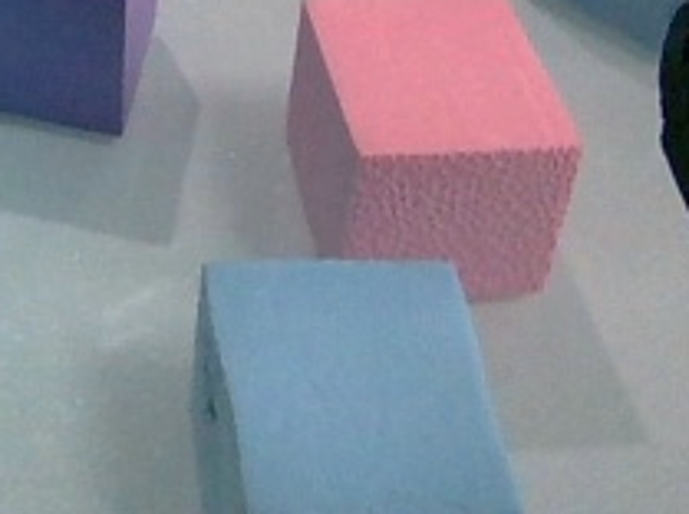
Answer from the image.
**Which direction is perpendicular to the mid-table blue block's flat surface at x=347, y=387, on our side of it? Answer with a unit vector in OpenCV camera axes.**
x=0.14, y=-0.60, z=-0.79

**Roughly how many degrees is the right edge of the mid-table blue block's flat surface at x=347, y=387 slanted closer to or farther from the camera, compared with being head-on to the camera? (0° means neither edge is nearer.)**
farther by 10°

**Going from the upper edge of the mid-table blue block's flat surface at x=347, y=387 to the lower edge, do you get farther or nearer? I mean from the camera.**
nearer

